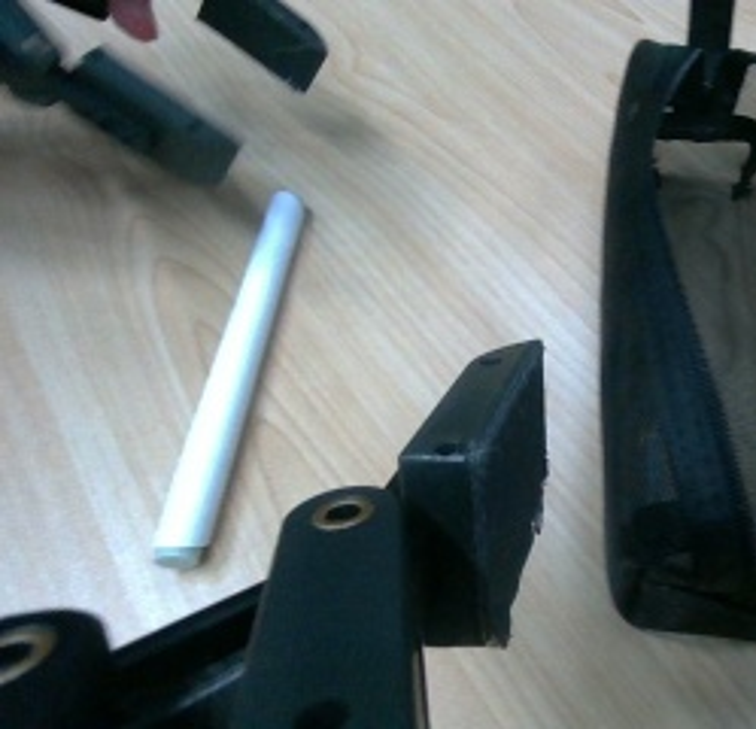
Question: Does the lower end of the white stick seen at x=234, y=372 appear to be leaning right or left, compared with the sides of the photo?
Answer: Left

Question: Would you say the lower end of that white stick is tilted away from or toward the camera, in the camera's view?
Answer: Toward the camera

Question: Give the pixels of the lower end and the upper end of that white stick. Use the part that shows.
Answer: x=172, y=567 and x=291, y=193

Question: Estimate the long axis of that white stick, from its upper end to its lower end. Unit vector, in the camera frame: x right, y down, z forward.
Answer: [-0.13, 0.81, -0.57]

